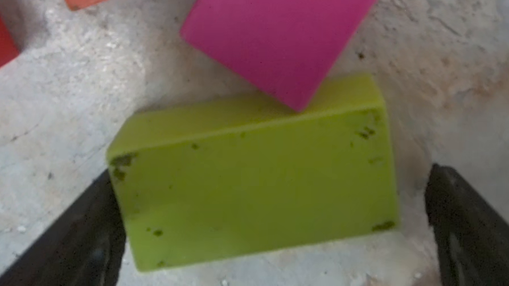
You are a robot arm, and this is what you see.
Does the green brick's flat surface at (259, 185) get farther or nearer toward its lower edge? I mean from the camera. farther
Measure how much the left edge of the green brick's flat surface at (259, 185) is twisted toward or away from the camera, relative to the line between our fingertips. 0°
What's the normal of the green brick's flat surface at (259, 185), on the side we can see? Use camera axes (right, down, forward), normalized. x=-0.04, y=0.56, z=-0.83
